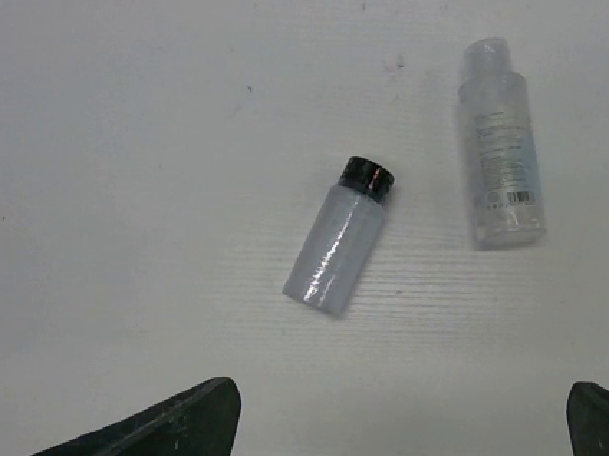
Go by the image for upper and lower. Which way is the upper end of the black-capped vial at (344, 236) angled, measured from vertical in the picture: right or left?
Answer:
Right
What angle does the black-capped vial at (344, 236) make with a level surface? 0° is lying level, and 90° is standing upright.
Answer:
0°
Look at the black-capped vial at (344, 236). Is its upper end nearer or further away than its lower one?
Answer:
Further away
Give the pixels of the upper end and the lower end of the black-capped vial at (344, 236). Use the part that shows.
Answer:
(375, 163) and (313, 307)
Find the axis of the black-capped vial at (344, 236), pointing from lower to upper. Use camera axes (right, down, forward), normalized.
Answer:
[0.40, -0.91, 0.14]
